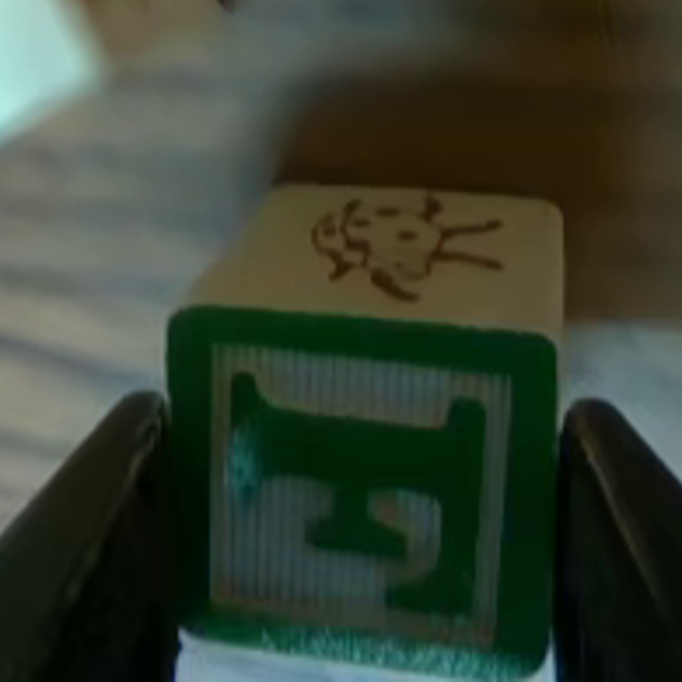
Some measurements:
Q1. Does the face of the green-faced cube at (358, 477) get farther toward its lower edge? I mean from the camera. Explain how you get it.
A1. Normal (right, down, forward): (-0.17, 0.36, -0.92)
Result: Yes

